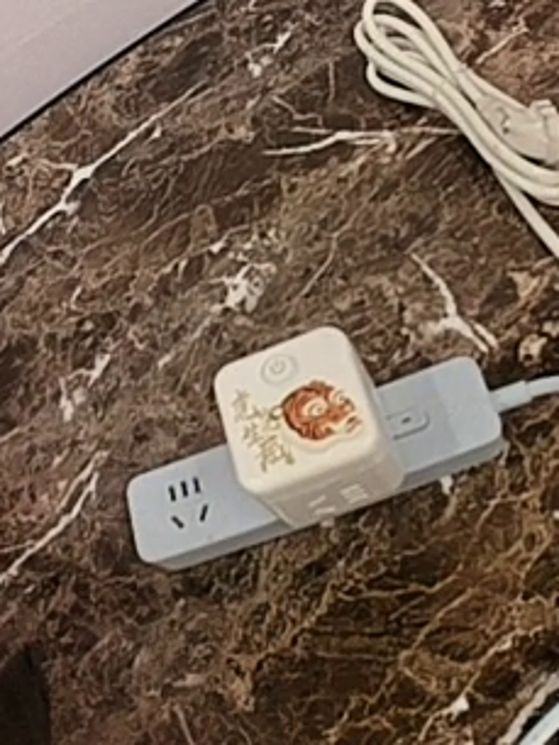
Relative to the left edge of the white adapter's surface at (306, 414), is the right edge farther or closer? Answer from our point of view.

closer

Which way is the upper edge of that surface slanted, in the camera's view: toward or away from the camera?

away

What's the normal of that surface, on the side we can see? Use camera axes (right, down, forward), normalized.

x=-0.30, y=-0.41, z=-0.86

